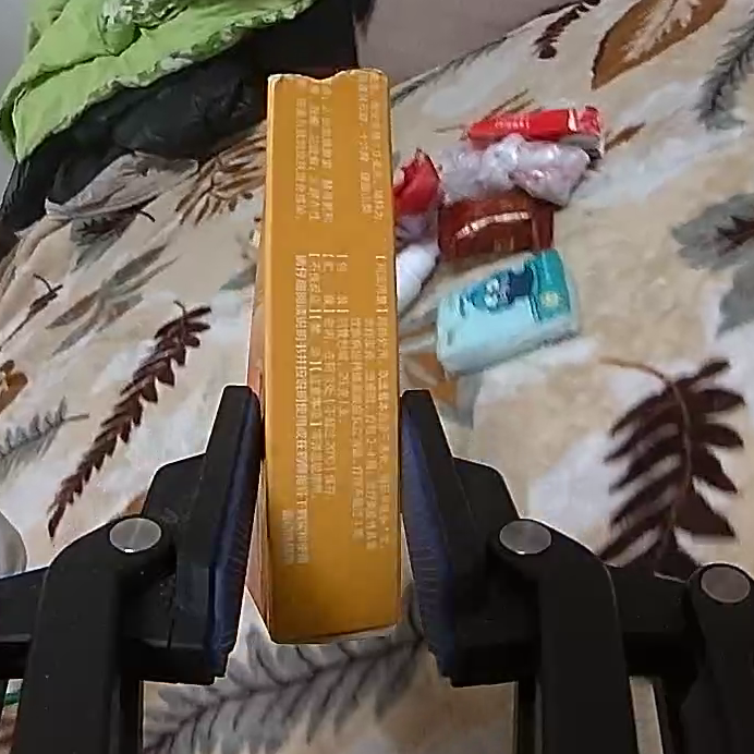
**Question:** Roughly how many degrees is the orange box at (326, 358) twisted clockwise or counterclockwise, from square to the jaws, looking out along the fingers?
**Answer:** 0°.

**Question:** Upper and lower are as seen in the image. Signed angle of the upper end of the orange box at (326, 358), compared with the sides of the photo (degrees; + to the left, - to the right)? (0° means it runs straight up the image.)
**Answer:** 0

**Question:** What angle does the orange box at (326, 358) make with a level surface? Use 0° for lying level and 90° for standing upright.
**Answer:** 40°.

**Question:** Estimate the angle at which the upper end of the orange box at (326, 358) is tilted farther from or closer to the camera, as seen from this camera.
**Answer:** Closer to the camera by 3°.

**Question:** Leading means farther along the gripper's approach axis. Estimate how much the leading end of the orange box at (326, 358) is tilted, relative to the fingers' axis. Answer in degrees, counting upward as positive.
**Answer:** 67

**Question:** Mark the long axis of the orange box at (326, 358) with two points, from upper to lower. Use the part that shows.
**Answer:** (326, 69) and (325, 645)

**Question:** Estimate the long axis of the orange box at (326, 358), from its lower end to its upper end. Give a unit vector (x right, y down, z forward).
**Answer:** [0.00, -1.00, -0.07]

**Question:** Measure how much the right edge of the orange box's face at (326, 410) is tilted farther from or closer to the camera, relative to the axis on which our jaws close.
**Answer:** Farther from the camera by 4°.

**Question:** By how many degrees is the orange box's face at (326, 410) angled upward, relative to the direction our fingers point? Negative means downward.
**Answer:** 23

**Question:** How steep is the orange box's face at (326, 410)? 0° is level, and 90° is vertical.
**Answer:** 60°.

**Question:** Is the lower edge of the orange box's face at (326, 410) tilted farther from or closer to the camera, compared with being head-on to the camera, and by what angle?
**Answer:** Farther from the camera by 7°.

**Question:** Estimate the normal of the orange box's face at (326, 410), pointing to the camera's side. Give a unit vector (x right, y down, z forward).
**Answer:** [0.15, 0.07, -0.99]

